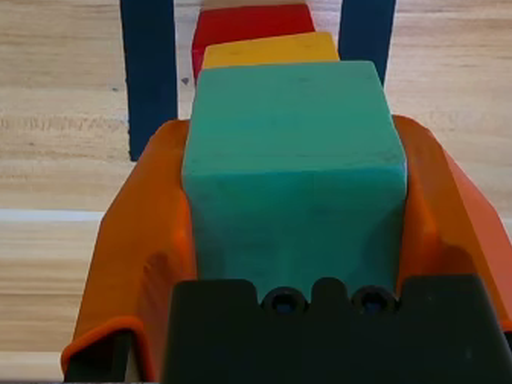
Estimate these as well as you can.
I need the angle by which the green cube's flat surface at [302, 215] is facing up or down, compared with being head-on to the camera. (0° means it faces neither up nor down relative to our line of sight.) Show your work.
Normal (right, down, forward): [-0.02, 0.62, -0.78]
Result: Down by 41 deg
